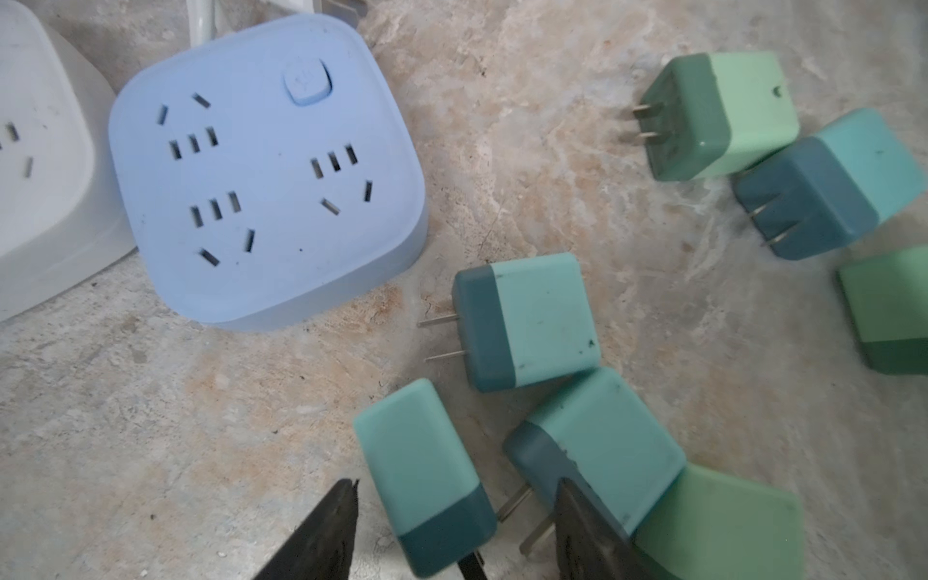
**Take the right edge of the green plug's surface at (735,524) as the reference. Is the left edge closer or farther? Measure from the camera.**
closer

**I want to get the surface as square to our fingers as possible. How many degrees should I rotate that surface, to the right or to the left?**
turn it 3 degrees to the left

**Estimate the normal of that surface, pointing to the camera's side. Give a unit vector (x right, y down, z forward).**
(0.09, -0.28, -0.95)

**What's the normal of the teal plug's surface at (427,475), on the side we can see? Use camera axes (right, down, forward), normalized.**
(0.05, -0.22, -0.97)

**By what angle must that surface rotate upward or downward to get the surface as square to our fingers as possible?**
turn it 36 degrees downward

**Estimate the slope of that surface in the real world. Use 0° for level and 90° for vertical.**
2 degrees

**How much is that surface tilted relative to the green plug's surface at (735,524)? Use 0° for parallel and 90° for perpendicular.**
5 degrees

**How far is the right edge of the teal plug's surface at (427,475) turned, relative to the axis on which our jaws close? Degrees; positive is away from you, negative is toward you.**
-1

